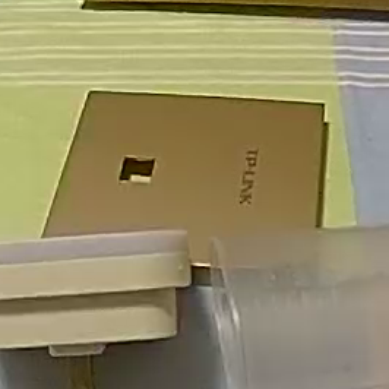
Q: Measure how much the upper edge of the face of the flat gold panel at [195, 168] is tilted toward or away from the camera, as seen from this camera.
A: 48° away.
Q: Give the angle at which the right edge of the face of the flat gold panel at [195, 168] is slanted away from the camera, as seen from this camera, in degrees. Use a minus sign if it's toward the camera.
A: -3
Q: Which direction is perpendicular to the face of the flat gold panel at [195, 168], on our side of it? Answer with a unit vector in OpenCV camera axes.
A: [-0.04, -0.72, -0.69]
